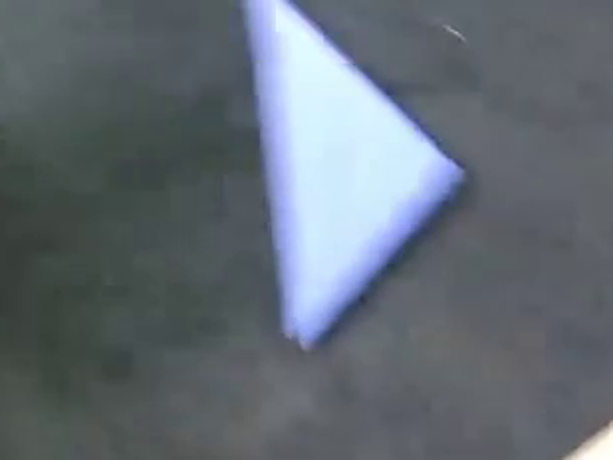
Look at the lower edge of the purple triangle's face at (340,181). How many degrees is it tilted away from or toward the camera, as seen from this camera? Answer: toward by 6°
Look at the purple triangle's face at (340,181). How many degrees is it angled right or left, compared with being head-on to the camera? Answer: left by 5°
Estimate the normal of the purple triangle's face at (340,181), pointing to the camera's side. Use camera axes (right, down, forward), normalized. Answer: (-0.13, -0.06, -0.99)
